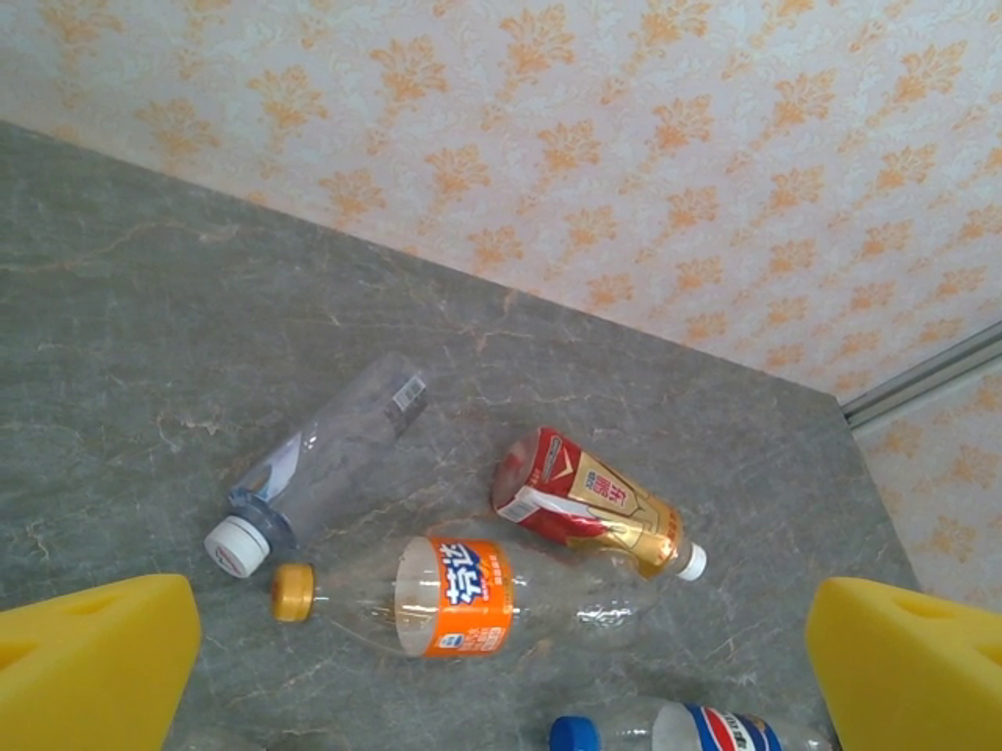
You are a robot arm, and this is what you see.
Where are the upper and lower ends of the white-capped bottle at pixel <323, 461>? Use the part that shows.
<412, 363> and <224, 570>
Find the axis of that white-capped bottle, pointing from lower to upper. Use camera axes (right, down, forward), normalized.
x=0.46, y=-0.61, z=0.65
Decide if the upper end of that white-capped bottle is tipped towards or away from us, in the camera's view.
Away.
